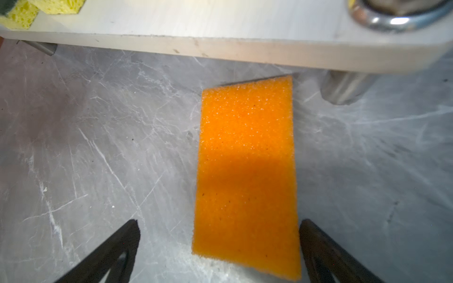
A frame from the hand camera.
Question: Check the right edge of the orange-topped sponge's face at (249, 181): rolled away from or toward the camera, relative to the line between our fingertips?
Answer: toward

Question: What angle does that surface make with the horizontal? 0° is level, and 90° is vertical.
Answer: 1°

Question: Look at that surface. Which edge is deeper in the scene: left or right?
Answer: left

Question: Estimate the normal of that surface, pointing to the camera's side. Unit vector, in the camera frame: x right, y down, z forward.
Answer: (-0.34, -0.18, -0.92)

